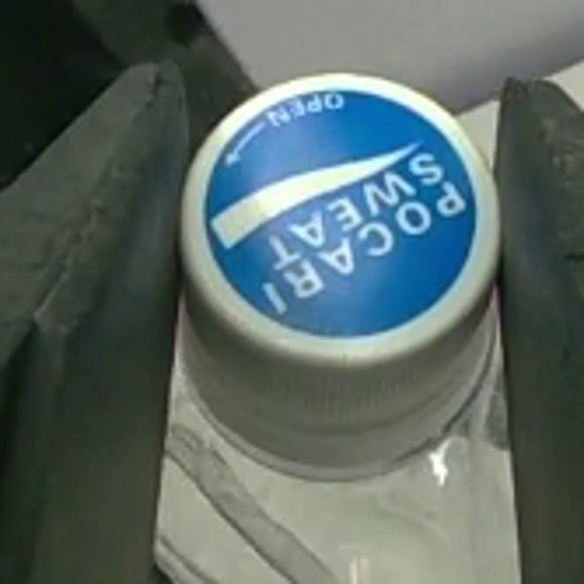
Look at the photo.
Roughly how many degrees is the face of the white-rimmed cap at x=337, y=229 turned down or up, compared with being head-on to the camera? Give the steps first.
Normal (right, down, forward): (0.02, -0.26, -0.97)
Result: Up by 17 deg
